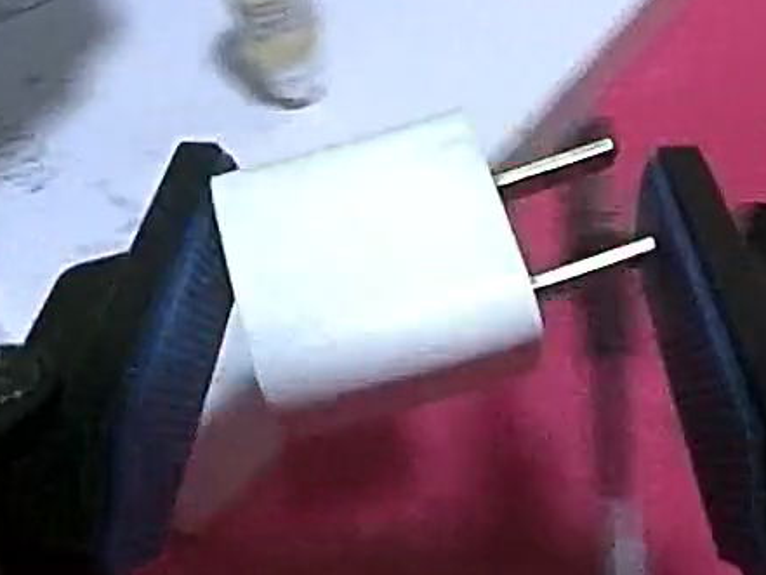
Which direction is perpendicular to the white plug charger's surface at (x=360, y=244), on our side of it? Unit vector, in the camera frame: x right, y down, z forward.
x=-0.16, y=-0.33, z=-0.93
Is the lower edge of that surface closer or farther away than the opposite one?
closer
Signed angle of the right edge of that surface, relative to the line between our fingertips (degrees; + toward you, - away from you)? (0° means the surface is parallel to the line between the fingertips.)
7
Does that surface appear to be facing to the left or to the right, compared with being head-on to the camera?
to the left
